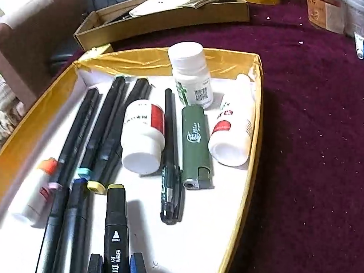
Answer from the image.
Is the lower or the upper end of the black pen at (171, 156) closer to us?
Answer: The lower end
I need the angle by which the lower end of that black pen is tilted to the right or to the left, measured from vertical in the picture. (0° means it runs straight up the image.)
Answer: 2° to the right
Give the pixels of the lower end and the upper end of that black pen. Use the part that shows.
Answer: (171, 224) and (167, 88)
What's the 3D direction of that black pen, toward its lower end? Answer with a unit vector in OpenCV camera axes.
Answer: [0.05, 0.71, -0.70]
